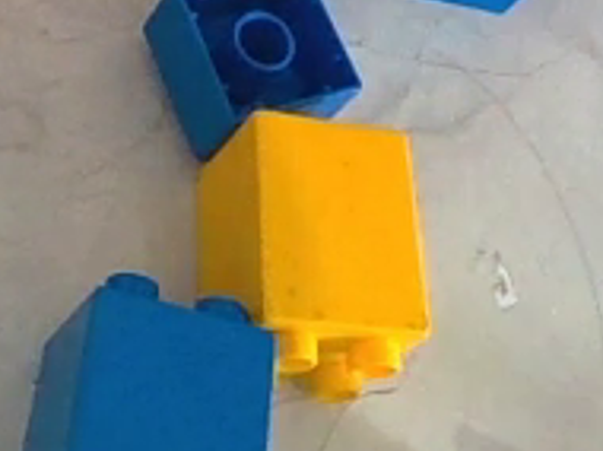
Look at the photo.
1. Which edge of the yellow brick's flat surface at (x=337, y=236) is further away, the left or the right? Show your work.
Normal (right, down, forward): (0.41, -0.35, -0.84)
Result: right
